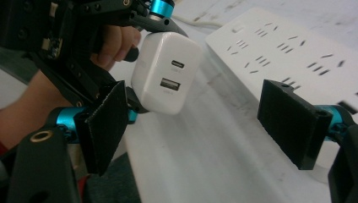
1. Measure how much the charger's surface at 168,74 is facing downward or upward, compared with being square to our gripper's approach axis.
down by 1°
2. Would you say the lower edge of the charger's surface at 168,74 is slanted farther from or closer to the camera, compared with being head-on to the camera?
farther
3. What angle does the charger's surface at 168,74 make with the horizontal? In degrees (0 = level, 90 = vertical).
71°
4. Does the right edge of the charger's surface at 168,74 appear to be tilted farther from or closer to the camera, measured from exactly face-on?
farther
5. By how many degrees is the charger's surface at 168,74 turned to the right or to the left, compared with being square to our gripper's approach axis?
right by 14°
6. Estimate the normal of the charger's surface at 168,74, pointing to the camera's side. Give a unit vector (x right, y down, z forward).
(0.24, 0.31, -0.92)
